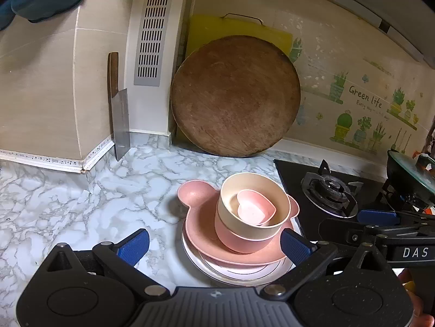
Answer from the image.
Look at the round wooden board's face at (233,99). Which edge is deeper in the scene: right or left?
The right edge
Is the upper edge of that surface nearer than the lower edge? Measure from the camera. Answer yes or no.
Yes
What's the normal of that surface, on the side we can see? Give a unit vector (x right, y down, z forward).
(0.08, 0.55, -0.83)
